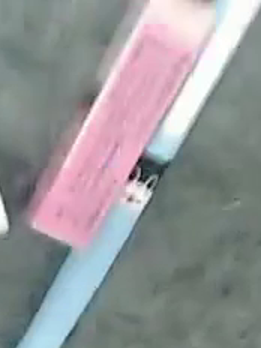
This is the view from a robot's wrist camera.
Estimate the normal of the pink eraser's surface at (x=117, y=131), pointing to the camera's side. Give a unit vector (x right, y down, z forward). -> (0.12, -0.02, -0.99)
